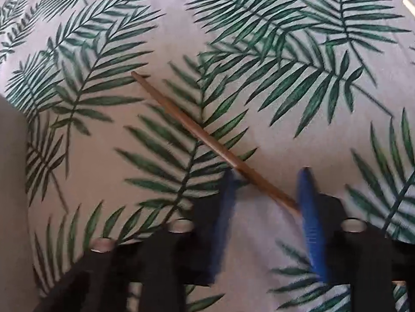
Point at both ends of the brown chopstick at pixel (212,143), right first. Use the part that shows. (297,210) and (131,71)
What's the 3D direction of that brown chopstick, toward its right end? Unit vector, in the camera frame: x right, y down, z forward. x=0.70, y=0.60, z=-0.38
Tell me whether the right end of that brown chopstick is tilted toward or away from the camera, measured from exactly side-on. Toward.
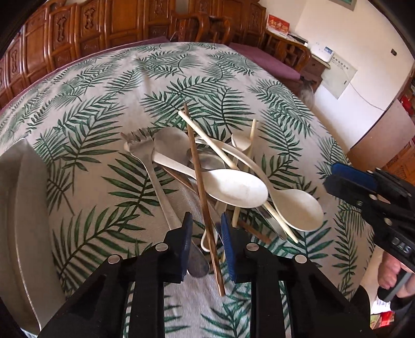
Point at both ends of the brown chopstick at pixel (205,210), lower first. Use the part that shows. (222,296) and (189,123)
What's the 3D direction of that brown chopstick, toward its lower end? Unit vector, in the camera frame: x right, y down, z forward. x=0.19, y=0.89, z=-0.42
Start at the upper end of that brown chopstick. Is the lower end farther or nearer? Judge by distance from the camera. Nearer.
